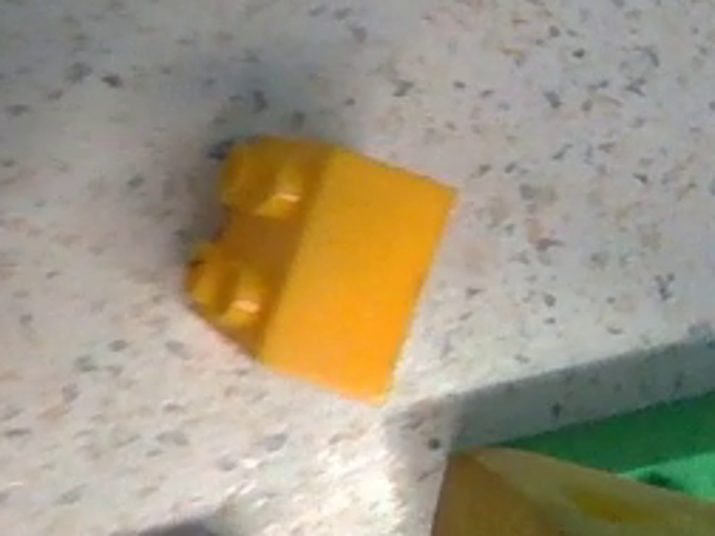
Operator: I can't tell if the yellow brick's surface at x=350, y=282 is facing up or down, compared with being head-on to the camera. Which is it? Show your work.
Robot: Normal (right, down, forward): (0.41, 0.16, -0.90)
Result: down
